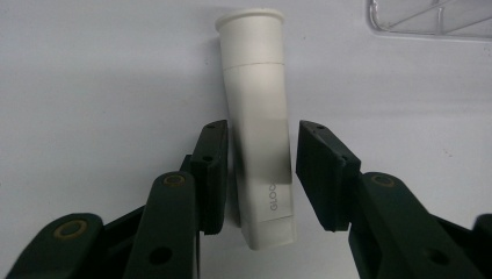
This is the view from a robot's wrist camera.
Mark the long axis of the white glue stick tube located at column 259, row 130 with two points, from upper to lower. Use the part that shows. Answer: column 248, row 10 and column 268, row 248
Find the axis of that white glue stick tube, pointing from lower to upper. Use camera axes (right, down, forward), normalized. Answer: x=-0.09, y=-0.99, z=-0.12
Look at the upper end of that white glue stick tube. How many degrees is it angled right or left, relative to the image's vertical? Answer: Left by 5 degrees.
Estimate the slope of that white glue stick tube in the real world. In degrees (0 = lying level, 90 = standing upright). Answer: 2 degrees.
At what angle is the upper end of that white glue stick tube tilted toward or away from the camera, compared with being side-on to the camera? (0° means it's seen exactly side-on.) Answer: Toward by 6 degrees.
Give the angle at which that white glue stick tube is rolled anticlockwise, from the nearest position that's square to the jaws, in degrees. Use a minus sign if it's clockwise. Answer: 5
